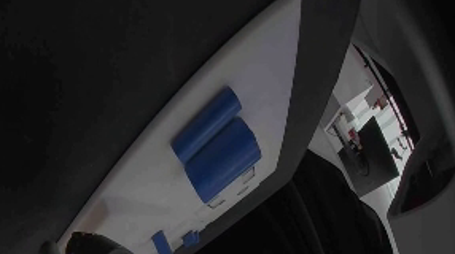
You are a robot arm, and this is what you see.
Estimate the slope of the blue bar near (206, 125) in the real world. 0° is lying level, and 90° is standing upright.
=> 1°.
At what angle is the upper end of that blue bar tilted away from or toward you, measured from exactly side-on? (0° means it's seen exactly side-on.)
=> Away from me by 1°.
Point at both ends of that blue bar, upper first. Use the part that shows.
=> (236, 95) and (177, 155)
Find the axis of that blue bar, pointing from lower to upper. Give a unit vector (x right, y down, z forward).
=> (0.78, -0.62, 0.09)
